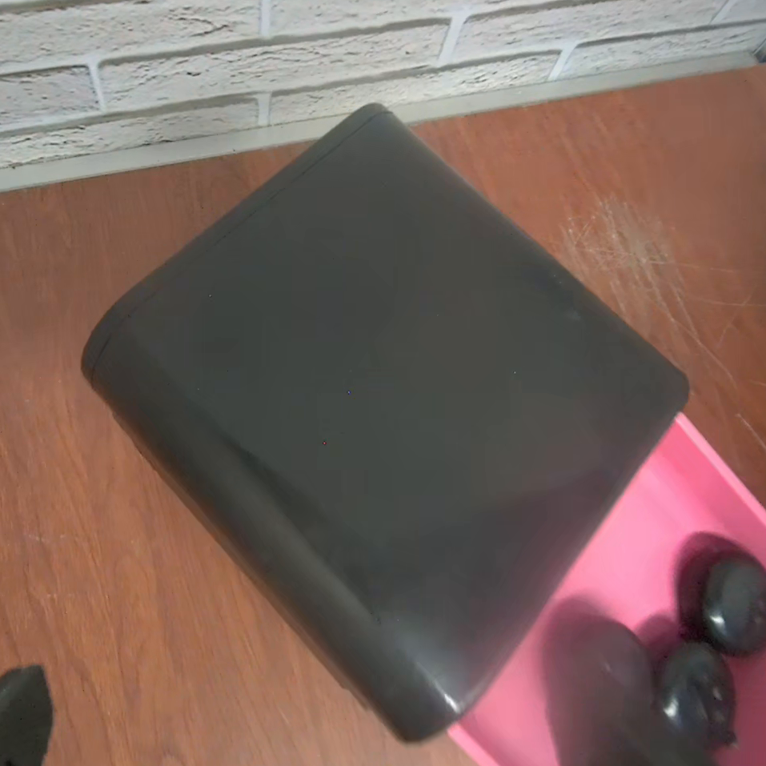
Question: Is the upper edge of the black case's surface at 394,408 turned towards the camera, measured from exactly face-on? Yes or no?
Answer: No

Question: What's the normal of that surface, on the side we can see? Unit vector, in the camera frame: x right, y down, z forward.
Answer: [0.24, -0.32, -0.92]

